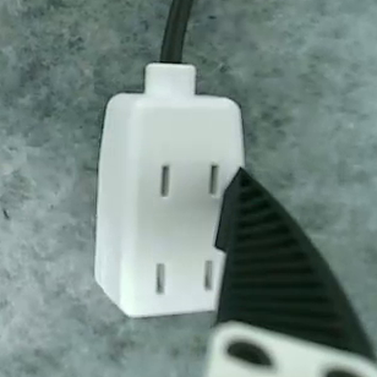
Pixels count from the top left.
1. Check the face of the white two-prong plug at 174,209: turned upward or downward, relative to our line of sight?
down
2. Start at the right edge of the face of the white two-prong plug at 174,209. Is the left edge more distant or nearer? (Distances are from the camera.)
nearer
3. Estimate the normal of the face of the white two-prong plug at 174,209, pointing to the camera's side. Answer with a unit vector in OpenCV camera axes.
(0.37, 0.15, -0.91)
